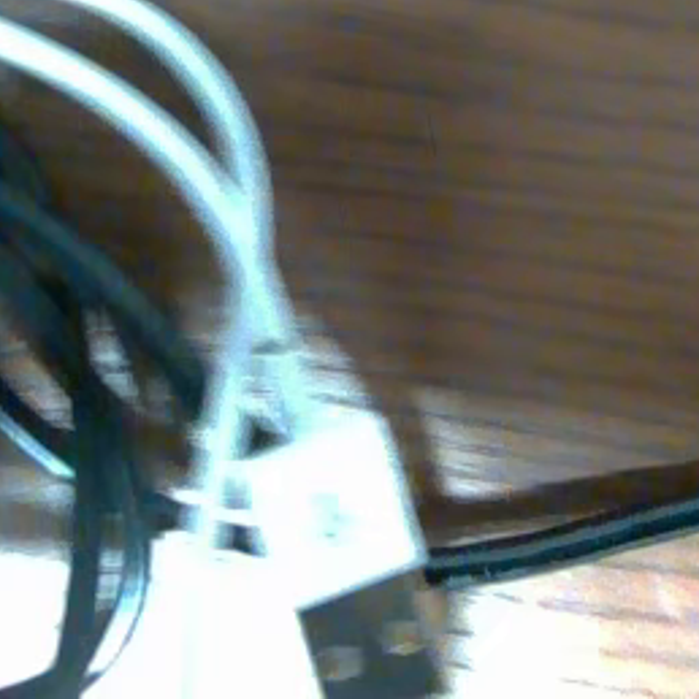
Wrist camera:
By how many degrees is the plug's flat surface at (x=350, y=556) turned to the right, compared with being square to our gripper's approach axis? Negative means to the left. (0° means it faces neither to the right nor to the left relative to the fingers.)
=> 3
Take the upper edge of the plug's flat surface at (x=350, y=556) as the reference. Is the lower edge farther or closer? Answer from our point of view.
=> farther
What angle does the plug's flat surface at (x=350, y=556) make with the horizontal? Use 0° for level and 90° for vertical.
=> 11°
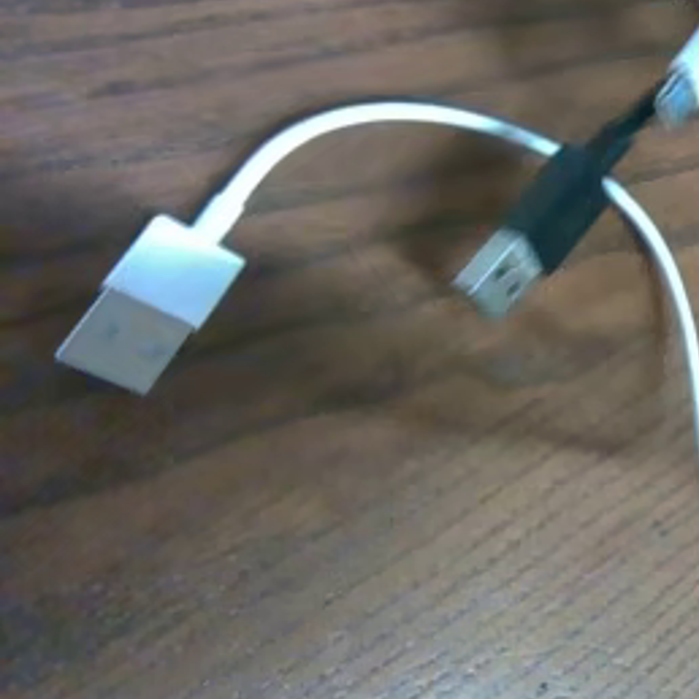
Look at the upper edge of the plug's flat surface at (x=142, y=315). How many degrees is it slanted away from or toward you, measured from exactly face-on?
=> away by 10°
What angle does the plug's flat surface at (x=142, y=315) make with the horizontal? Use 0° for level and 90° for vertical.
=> 7°
